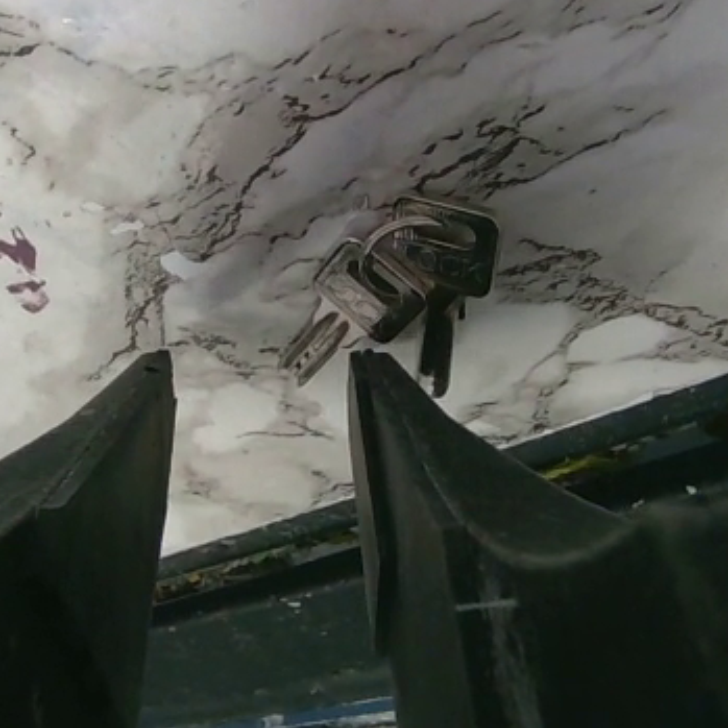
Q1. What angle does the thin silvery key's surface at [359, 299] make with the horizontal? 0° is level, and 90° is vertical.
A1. 11°

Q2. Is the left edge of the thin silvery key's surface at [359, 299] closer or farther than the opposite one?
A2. farther

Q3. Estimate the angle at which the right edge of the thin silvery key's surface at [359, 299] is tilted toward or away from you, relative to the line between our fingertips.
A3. 22° toward

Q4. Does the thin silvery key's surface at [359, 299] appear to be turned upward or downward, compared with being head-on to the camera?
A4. down

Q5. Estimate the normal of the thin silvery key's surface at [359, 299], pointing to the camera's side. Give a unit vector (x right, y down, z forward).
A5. [-0.31, 0.66, -0.69]

